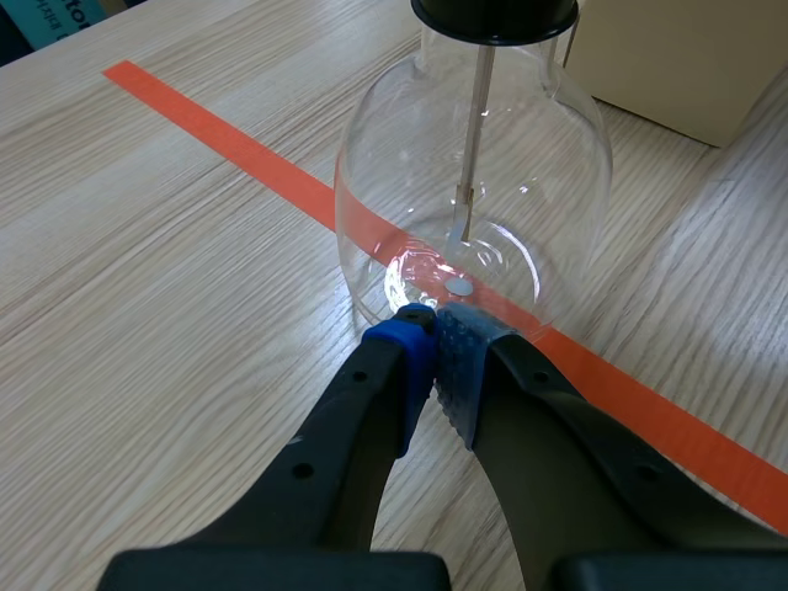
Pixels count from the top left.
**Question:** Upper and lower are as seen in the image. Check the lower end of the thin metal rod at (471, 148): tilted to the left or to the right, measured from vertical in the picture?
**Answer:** To the left

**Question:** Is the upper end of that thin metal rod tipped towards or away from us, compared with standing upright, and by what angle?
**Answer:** Away from us by 23 deg

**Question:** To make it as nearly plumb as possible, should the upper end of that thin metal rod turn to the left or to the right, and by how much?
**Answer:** Turn it to the left by 2 deg

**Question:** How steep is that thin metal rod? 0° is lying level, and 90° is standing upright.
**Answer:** 67 deg

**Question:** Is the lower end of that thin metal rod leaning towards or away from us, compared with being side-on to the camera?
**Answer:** Away from us

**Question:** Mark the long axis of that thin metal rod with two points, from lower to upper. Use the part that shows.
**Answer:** (457, 240) and (487, 46)

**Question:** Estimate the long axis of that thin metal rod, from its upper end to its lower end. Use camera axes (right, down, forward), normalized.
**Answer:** x=-0.07, y=0.83, z=0.55

